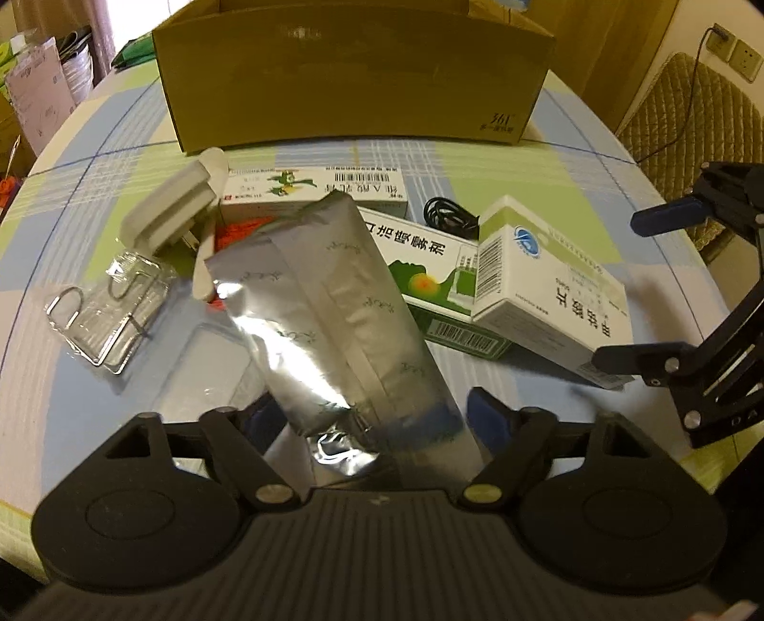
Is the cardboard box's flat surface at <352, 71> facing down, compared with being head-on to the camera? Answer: yes
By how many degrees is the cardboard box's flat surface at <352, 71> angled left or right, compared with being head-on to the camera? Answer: right by 7 degrees
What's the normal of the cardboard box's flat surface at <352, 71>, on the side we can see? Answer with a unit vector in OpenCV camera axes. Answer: [0.17, 0.88, -0.44]
